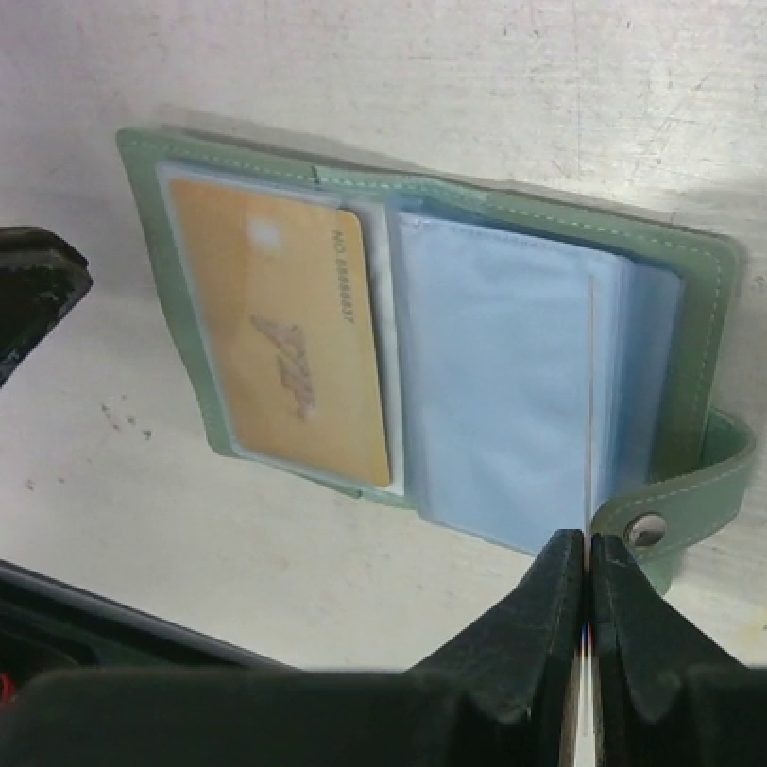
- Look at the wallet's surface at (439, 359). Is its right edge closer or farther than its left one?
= closer
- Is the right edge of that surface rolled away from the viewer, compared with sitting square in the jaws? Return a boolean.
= false
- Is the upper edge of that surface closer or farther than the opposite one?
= closer
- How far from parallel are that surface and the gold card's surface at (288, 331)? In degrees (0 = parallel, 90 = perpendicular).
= 2°
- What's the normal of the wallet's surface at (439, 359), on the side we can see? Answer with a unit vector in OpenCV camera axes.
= (-0.55, 0.46, -0.69)
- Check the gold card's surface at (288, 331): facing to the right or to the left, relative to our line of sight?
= to the left
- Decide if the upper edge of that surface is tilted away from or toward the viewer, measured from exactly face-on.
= toward the viewer
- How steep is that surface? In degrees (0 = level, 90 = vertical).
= 2°
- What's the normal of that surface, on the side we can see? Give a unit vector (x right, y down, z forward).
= (-0.52, 0.49, -0.70)
